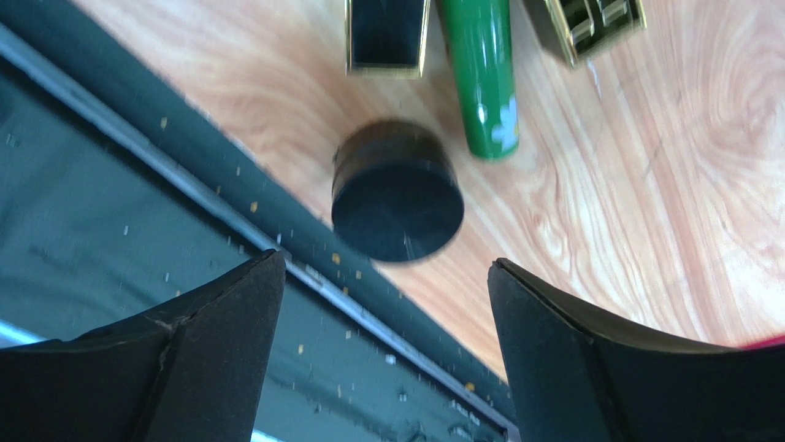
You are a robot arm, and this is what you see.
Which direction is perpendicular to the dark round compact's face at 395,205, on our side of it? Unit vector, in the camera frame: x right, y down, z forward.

(0.07, 0.57, -0.82)

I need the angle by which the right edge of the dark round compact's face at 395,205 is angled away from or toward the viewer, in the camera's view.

away by 5°

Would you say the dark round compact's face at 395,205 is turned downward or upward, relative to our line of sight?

down

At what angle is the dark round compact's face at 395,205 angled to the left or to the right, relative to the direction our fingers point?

right by 4°

